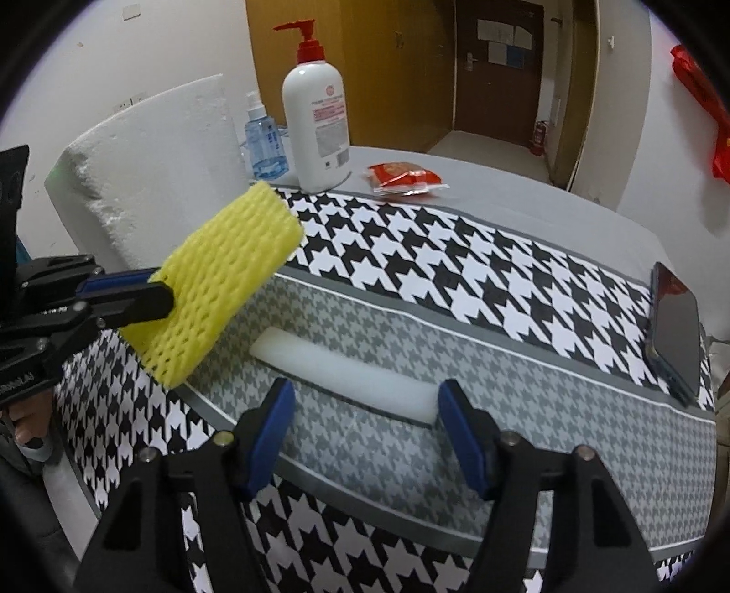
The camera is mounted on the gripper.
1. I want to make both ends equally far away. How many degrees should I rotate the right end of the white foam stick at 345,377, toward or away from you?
turn it away from me by 21°
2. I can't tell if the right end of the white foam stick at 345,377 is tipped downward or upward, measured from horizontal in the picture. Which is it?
down
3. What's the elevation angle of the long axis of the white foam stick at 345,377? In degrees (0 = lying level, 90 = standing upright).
1°
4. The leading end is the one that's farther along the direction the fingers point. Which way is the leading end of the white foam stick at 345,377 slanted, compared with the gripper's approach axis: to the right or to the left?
left
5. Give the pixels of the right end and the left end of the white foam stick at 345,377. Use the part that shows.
438,410 and 254,337
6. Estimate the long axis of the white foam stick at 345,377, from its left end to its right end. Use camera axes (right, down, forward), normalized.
(0.90, 0.26, -0.34)
